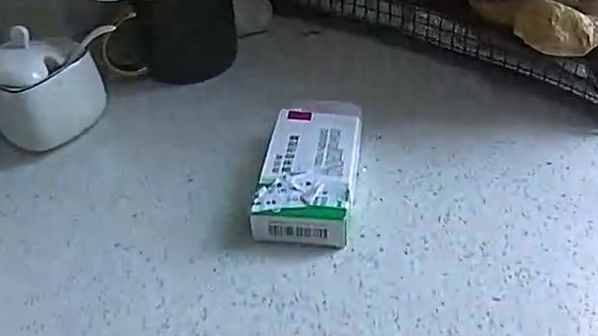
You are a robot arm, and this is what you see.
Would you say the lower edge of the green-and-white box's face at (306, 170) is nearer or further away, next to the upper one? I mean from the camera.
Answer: Nearer
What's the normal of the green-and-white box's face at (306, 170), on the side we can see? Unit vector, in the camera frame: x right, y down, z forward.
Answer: (-0.03, -0.77, -0.64)
